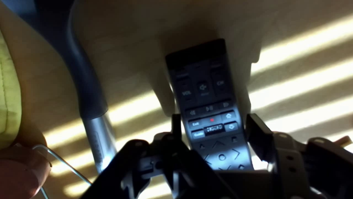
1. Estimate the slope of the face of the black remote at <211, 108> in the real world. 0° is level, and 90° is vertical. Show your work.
Normal (right, down, forward): x=-0.10, y=0.25, z=-0.96
Up: x=-0.06, y=0.38, z=-0.92
Result: 8°
